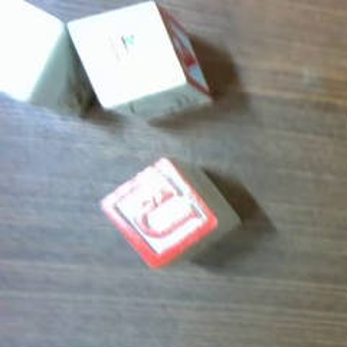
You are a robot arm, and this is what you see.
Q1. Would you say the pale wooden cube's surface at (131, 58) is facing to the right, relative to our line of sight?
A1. No

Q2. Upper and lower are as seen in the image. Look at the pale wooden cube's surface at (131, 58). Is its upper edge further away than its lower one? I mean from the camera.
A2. Yes

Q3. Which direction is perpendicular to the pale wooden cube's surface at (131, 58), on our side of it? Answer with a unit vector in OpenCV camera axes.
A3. [-0.38, -0.07, -0.92]

